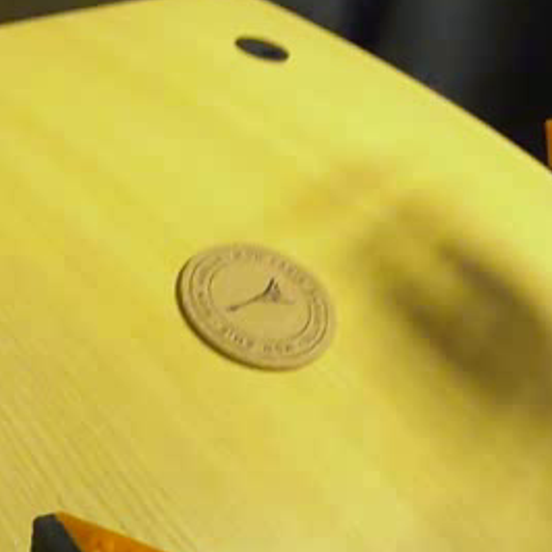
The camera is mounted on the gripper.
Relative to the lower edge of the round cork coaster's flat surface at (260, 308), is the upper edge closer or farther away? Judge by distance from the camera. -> Farther away.
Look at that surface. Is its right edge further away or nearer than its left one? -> Further away.
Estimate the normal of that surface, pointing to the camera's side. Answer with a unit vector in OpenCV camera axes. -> x=0.40, y=-0.68, z=-0.62
